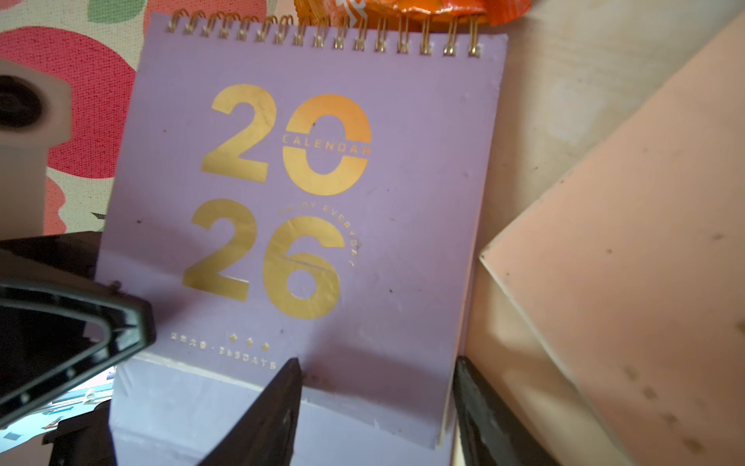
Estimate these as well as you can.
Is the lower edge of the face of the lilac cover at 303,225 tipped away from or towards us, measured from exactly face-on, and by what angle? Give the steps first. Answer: Normal (right, down, forward): x=-0.19, y=-0.01, z=-0.98
Result: towards by 2 degrees
